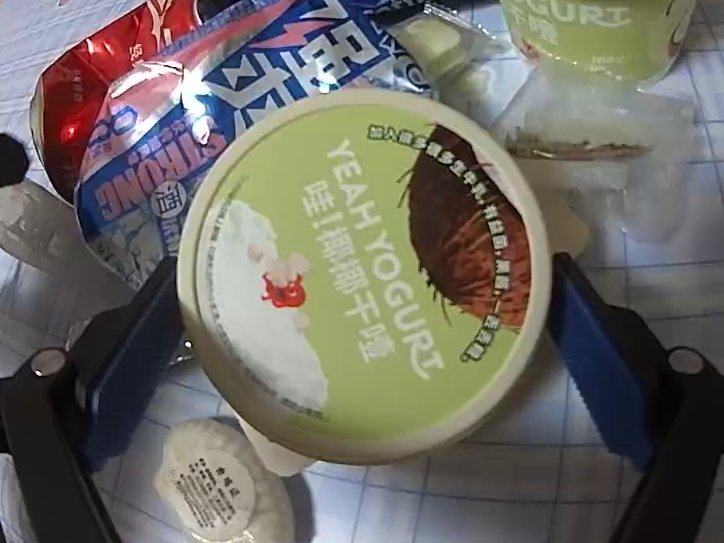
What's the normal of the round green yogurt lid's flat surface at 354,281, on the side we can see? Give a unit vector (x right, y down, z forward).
(-0.10, -0.10, -0.99)
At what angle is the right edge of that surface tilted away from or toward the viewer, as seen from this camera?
toward by 6 deg
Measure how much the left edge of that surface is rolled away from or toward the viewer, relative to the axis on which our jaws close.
away by 5 deg
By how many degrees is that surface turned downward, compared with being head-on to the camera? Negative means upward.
-5
